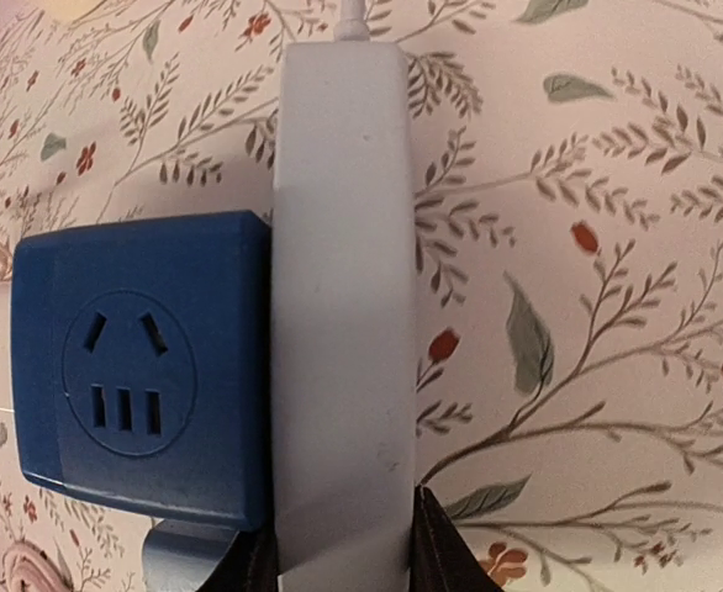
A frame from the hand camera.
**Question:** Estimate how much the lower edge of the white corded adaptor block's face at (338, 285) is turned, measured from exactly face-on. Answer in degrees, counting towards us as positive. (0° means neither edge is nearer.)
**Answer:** 8

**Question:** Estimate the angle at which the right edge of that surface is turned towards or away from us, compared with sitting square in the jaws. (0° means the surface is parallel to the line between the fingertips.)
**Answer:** Towards us by 1°

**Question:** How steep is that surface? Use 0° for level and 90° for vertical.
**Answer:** 18°

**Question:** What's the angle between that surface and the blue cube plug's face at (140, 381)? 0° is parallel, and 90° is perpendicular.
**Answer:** 5°

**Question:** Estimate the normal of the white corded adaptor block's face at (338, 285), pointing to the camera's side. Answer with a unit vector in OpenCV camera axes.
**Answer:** (0.02, -0.11, -0.99)

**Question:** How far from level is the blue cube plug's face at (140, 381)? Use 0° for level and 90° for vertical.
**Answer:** 14°

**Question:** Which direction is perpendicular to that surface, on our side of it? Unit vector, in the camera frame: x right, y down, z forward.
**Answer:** (-0.05, -0.09, -0.99)

